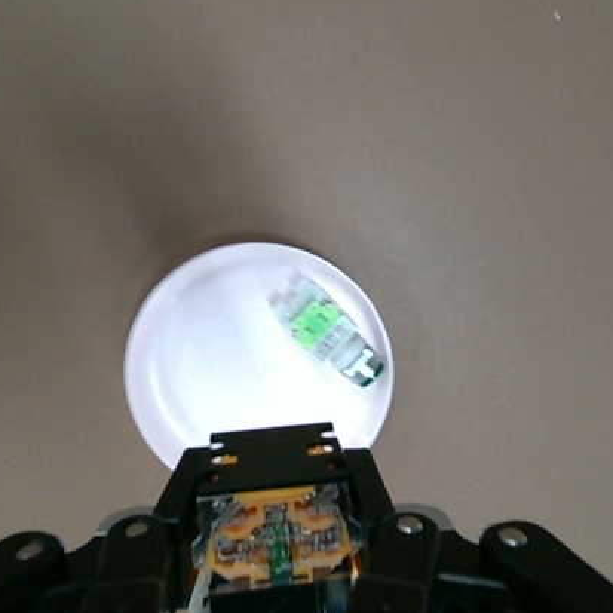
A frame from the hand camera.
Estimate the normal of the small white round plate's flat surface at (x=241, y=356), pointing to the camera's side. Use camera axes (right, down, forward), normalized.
(0.02, 0.18, -0.98)
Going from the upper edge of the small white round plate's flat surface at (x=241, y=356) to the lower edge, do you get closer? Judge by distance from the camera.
no
